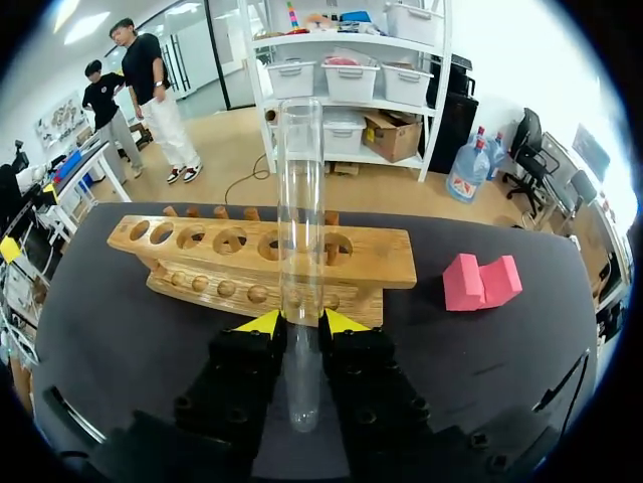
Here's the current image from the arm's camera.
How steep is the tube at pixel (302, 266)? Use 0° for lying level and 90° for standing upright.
35 degrees

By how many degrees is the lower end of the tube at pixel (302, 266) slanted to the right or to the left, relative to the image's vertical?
0 degrees

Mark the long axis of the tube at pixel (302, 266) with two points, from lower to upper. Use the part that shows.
(305, 432) and (303, 97)

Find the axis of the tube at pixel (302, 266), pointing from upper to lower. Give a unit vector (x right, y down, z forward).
x=0.01, y=1.00, z=-0.02

